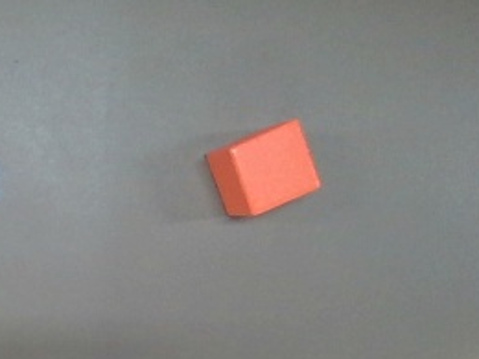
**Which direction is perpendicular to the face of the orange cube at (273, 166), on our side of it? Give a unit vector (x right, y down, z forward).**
[0.33, 0.08, -0.94]

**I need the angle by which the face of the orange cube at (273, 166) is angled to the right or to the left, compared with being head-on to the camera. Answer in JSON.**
{"direction": "right", "degrees": 22}

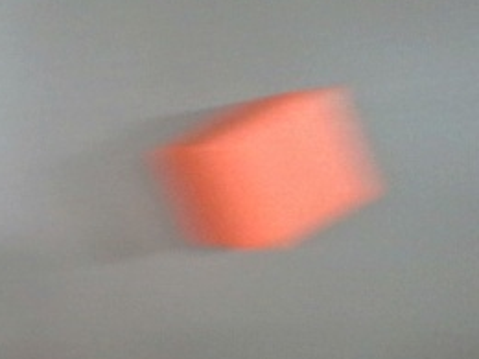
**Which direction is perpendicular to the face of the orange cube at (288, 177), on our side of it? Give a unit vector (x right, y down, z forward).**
[0.52, 0.06, -0.85]

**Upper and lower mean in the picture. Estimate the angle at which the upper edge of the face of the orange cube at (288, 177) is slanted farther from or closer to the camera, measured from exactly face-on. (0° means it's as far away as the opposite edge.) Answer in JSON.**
{"direction": "closer", "degrees": 4}

